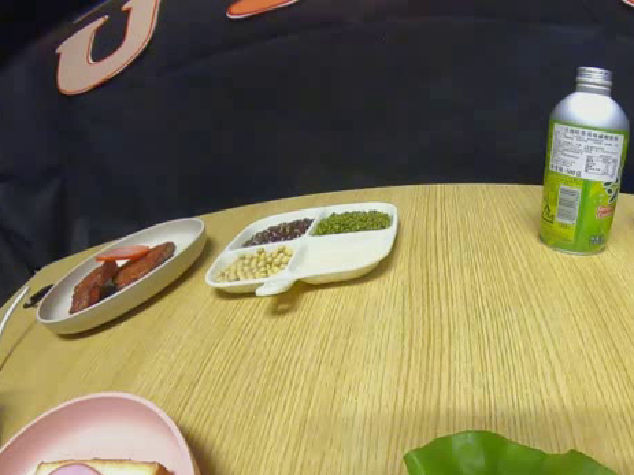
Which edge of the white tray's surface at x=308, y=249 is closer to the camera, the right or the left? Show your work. Normal (right, down, forward): x=-0.21, y=-0.90, z=-0.38
Result: the right edge
